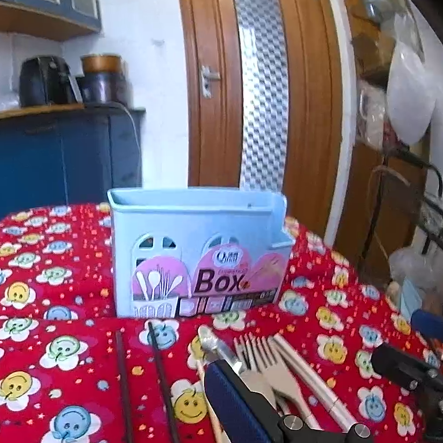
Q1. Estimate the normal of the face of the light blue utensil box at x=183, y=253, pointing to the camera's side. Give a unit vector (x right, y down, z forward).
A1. [0.39, 0.33, -0.86]

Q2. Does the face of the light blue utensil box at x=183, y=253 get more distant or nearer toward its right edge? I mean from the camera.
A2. more distant

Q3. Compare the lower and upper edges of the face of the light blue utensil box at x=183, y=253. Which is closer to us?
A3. upper

